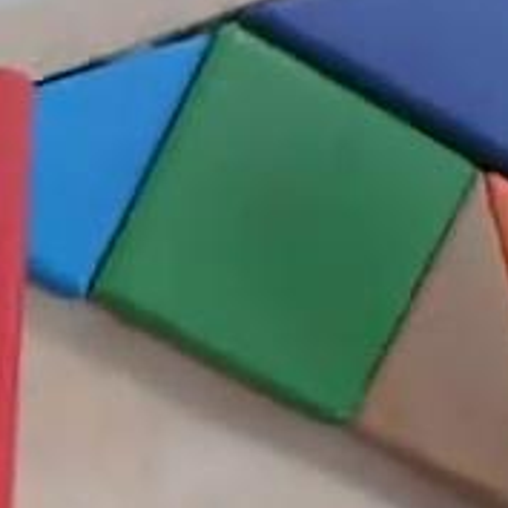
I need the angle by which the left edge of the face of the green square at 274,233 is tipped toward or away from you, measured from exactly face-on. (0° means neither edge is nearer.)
16° toward
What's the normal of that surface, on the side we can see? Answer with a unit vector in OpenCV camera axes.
x=0.27, y=0.02, z=-0.96
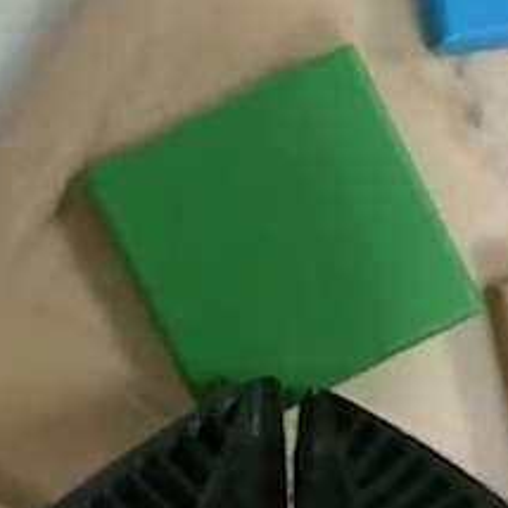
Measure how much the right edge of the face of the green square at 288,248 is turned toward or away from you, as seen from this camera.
0°
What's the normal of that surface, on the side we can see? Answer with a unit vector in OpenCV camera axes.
x=-0.04, y=0.01, z=-1.00
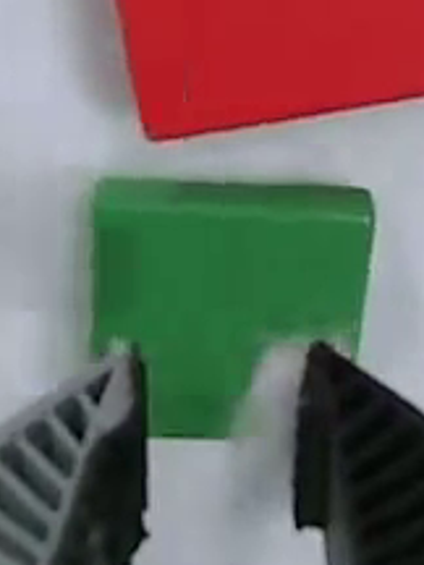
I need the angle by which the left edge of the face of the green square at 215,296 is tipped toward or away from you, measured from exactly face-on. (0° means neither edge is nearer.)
3° toward
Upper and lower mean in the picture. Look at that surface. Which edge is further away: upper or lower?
lower
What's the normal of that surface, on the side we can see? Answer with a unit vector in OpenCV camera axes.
x=0.04, y=0.57, z=-0.82
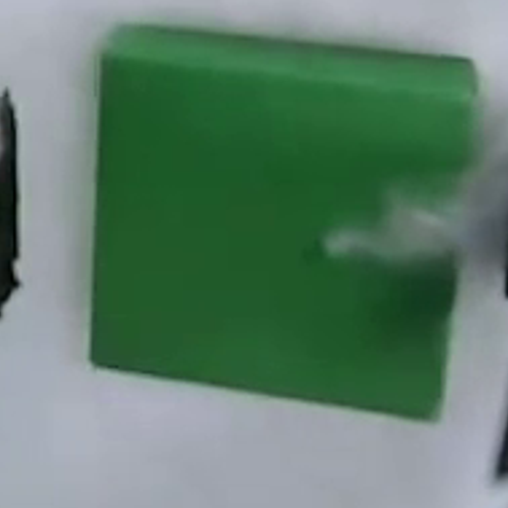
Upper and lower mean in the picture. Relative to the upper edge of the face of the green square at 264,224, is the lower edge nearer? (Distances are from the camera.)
no
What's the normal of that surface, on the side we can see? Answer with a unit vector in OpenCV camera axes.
x=-0.08, y=0.56, z=-0.82
